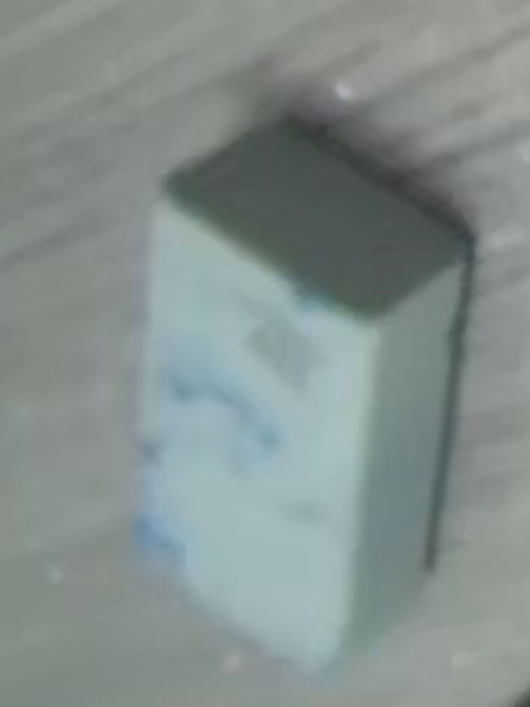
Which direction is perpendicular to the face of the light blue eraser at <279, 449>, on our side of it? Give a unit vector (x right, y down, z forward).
(-0.74, 0.55, -0.39)

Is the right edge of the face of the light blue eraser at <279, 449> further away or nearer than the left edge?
nearer

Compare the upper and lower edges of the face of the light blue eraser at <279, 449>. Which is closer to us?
upper

